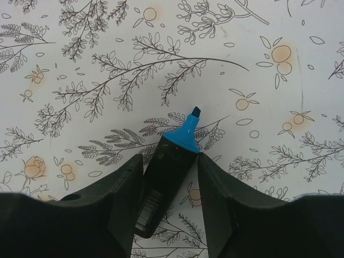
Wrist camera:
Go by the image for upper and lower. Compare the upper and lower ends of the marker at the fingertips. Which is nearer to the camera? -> the upper end
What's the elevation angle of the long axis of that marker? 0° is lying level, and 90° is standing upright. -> 1 degree
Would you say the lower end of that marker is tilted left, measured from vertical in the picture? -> yes
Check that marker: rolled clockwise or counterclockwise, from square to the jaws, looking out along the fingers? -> clockwise
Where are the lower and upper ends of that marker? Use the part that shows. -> [141, 236] and [196, 107]
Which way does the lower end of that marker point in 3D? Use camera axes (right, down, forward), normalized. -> (-0.38, 0.91, 0.13)
